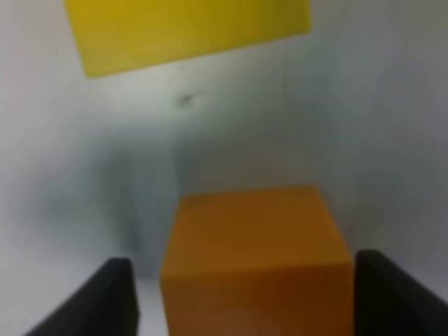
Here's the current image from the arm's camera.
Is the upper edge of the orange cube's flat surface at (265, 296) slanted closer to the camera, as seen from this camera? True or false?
True
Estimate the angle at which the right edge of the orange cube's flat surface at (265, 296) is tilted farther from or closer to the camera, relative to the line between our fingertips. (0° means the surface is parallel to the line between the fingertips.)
1 degree closer
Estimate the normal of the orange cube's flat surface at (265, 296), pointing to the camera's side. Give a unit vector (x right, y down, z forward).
[0.01, 0.31, -0.95]
